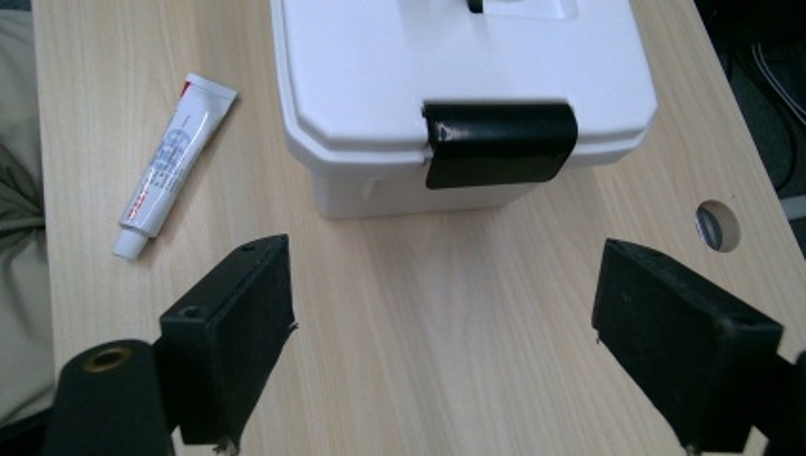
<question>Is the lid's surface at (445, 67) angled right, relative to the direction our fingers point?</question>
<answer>yes</answer>
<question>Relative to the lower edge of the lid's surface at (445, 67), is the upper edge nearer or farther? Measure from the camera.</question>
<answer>farther</answer>
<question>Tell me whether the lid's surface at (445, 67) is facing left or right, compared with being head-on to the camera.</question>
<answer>right</answer>
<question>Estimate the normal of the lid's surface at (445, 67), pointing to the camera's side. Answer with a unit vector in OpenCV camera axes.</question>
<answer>[0.22, -0.23, -0.95]</answer>
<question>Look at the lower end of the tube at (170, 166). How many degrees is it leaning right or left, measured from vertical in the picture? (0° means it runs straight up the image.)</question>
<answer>29 degrees left</answer>
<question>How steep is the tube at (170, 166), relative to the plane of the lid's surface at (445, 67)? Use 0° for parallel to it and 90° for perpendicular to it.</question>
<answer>5 degrees</answer>
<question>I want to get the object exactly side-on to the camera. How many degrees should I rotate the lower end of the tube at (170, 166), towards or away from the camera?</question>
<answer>turn it 19 degrees away from the camera</answer>
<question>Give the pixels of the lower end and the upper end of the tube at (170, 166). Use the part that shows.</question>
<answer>(119, 256) and (218, 81)</answer>
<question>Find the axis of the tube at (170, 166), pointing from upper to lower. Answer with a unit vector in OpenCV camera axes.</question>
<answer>[-0.26, 0.89, -0.38]</answer>
